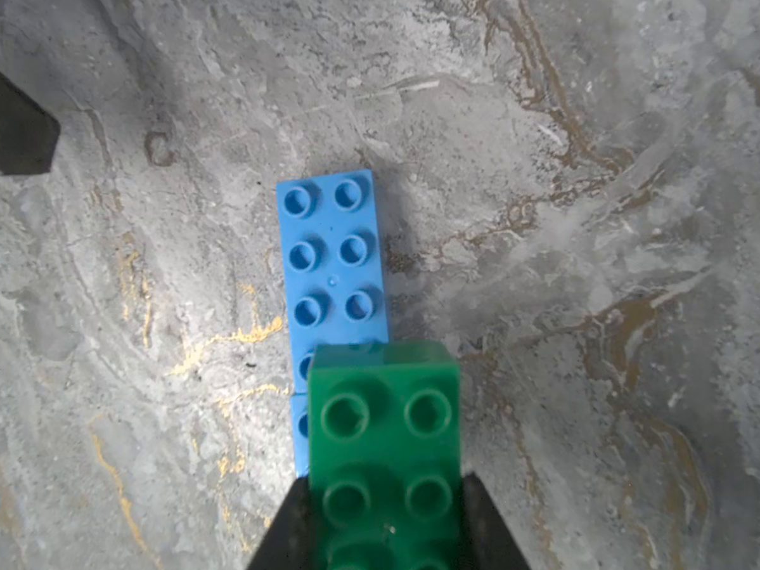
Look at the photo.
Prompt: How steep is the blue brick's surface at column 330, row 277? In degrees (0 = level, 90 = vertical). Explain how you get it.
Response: Normal (right, down, forward): (-0.04, -0.03, -1.00)
Up: (-0.09, 0.03, -1.00)
Result: 4°.

